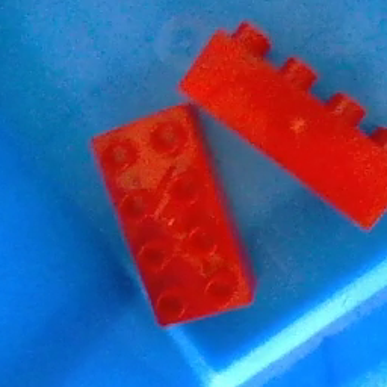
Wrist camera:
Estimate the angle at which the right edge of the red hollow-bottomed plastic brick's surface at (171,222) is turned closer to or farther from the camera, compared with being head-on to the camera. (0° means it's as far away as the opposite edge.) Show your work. Normal (right, down, forward): [-0.07, 0.08, -0.99]
Result: 6 degrees closer to the camera
